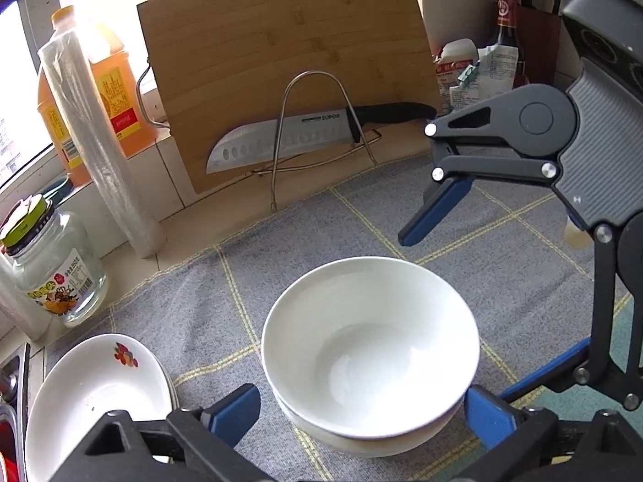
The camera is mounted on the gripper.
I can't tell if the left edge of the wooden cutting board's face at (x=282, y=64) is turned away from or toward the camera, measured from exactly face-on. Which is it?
toward the camera

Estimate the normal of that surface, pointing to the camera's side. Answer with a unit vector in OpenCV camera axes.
(0.37, 0.26, -0.89)

